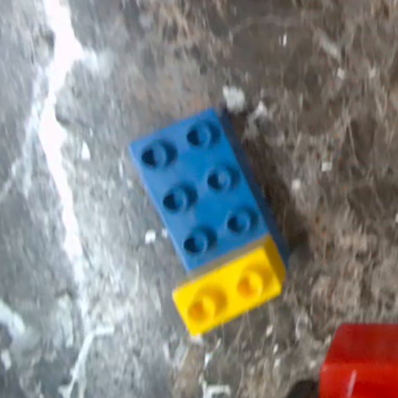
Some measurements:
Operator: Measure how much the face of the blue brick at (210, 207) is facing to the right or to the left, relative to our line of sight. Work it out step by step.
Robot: Normal (right, down, forward): (-0.20, 0.13, -0.97)
Result: Left by 10°.
